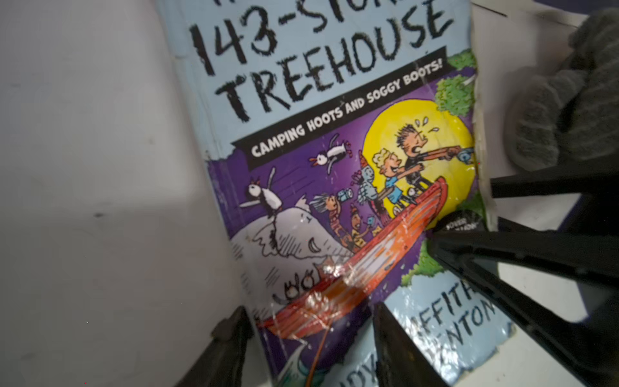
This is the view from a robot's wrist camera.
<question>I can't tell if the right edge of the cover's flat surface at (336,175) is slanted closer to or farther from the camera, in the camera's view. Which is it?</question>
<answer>farther</answer>
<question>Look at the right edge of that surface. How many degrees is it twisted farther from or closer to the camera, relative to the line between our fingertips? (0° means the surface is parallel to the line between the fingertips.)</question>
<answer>17° farther</answer>
